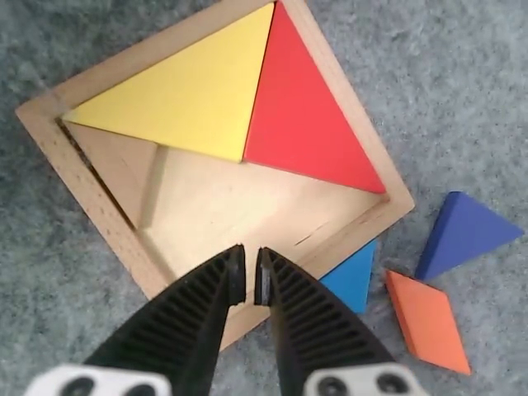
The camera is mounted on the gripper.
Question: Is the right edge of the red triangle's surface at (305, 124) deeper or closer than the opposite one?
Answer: deeper

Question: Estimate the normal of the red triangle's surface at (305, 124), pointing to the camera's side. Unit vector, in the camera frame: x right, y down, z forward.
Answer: x=0.25, y=0.01, z=-0.97

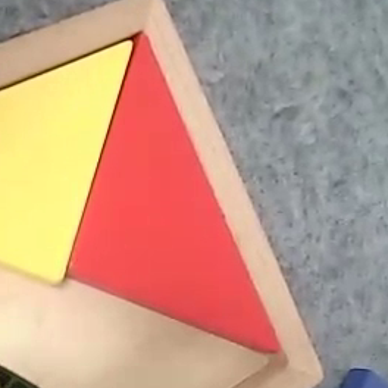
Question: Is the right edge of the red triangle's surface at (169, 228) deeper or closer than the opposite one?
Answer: deeper

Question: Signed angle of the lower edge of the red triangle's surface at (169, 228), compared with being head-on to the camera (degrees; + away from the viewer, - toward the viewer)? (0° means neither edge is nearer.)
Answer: -12

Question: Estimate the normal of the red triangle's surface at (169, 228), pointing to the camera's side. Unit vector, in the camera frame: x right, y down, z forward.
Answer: x=0.59, y=-0.22, z=-0.78

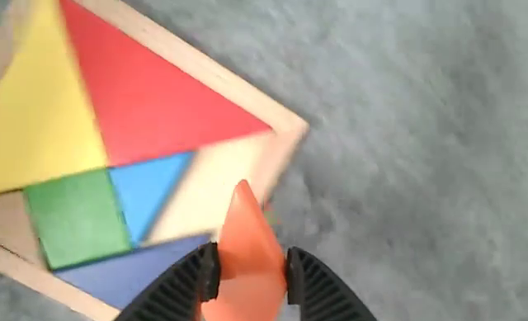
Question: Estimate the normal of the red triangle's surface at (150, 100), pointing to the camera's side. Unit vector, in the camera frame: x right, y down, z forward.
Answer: x=0.06, y=0.02, z=-1.00

